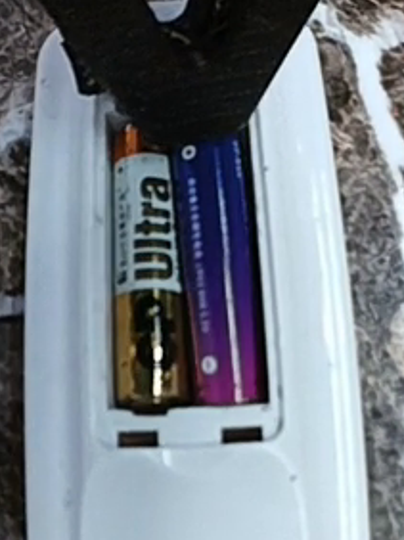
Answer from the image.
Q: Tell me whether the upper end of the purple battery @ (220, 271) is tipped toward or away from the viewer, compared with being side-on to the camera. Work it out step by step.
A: Ends: upper (209, 139); lower (230, 404)
Axis, lower to upper (right, down, forward): (-0.07, -0.95, 0.31)
Result: Away from the viewer
